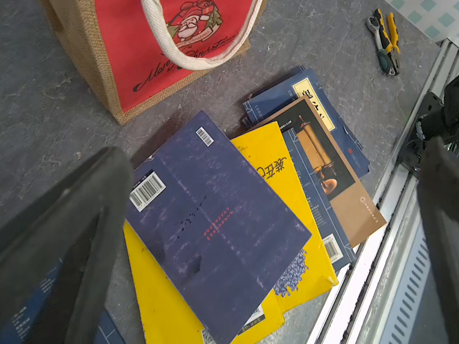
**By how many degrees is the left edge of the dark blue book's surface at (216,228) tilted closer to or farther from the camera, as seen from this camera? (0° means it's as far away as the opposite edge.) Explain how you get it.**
Normal (right, down, forward): (-0.04, -0.18, -0.98)
Result: Farther by 5 deg

